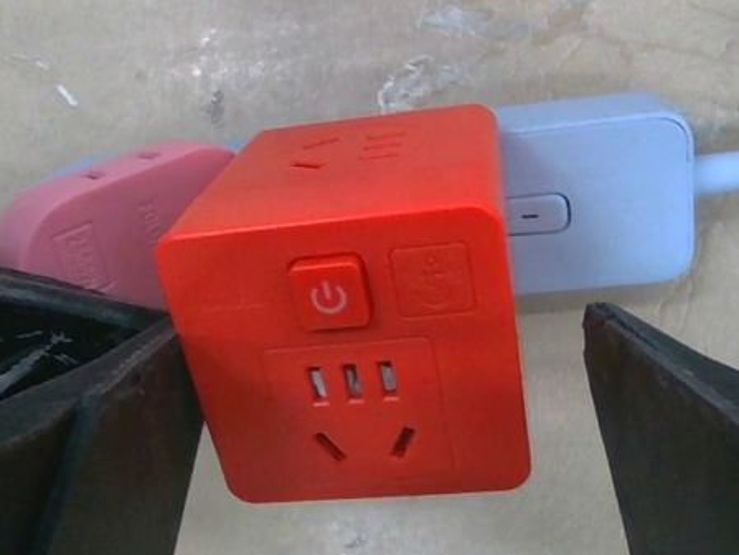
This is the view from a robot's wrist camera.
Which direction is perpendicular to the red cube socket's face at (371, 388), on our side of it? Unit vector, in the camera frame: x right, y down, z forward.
x=-0.13, y=0.46, z=-0.88

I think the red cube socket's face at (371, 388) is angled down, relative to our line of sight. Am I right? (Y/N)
Y

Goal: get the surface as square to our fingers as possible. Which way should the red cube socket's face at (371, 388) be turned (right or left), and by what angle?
Turn it right by 5 degrees

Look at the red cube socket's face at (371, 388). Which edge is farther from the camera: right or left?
Left

